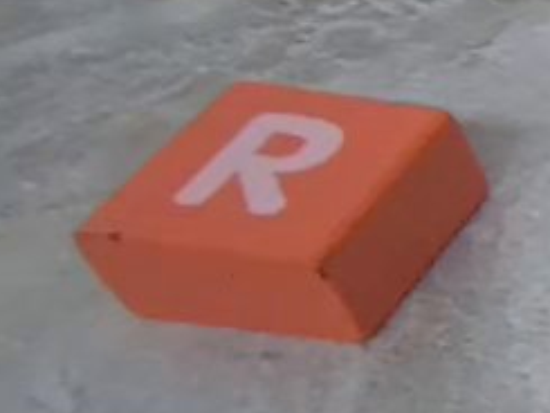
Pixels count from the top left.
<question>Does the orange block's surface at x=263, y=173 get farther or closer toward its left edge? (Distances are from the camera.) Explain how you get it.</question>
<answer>Normal (right, down, forward): x=-0.37, y=-0.72, z=-0.59
Result: Farther</answer>
